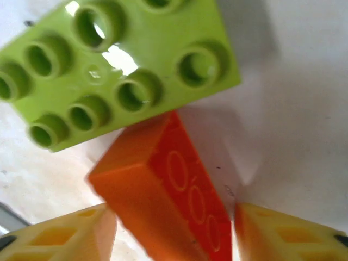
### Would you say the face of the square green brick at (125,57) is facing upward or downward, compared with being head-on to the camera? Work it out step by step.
Normal (right, down, forward): [-0.19, 0.52, -0.84]
Result: Downward.

